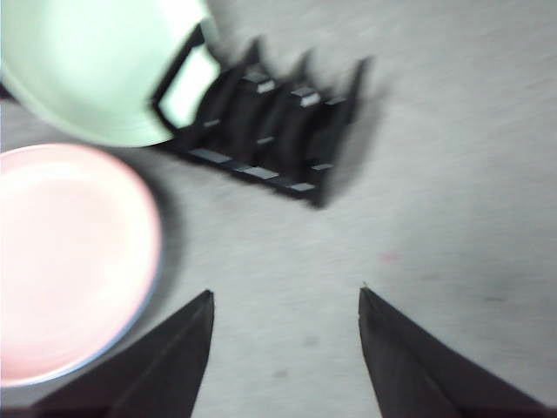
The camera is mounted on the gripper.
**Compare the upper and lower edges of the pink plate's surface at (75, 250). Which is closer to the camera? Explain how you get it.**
Normal (right, down, forward): [-0.07, -0.39, -0.92]
Result: lower

